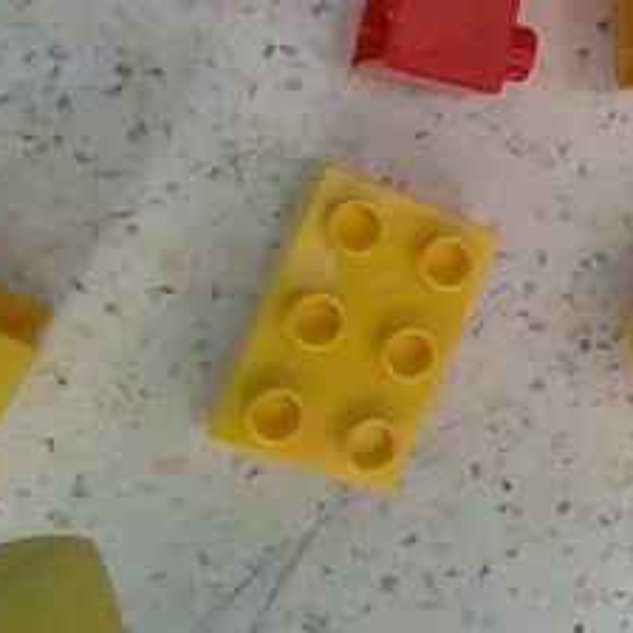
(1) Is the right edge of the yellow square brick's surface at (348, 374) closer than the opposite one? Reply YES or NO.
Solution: NO
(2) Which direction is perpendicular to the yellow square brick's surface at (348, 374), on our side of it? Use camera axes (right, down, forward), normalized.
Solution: [0.16, 0.14, -0.98]
